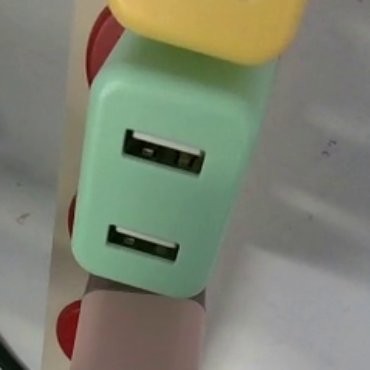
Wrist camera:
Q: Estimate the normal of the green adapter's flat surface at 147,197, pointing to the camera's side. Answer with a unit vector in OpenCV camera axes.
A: x=-0.20, y=0.49, z=-0.85
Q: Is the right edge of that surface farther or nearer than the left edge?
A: Nearer
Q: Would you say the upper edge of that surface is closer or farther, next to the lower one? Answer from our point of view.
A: Closer
